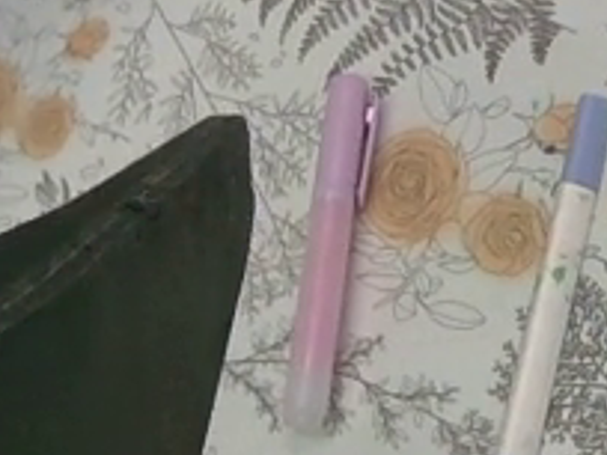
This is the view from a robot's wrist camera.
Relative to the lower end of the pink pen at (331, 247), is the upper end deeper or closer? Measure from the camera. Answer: Deeper.
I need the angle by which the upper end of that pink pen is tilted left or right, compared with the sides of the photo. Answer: 9° right.
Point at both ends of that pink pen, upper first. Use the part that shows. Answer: (360, 73) and (301, 432)
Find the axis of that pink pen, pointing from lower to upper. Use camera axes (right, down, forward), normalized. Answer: (0.16, -0.98, 0.15)
